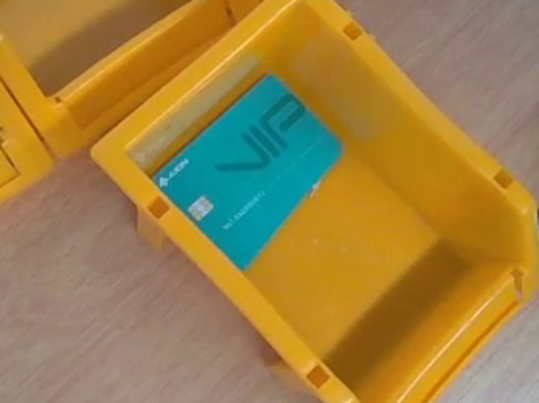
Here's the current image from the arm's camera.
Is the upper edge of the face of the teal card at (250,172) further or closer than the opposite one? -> Further
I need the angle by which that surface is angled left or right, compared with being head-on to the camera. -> 8 degrees right
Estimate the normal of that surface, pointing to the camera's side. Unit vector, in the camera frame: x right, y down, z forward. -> [0.16, -0.20, -0.97]
